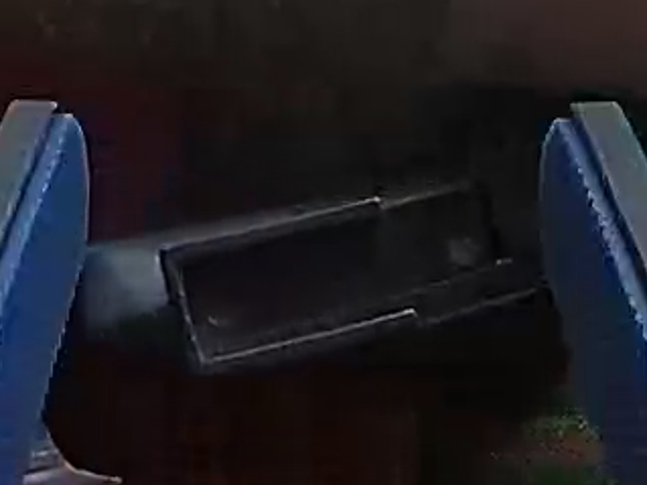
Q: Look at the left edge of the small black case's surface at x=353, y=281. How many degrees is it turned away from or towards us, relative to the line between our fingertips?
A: 4 degrees towards
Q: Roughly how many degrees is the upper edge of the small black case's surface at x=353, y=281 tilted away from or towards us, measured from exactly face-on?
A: 20 degrees away
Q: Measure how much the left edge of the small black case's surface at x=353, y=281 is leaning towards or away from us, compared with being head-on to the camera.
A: 7 degrees towards
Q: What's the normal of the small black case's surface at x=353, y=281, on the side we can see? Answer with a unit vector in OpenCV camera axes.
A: (0.09, -0.37, -0.92)
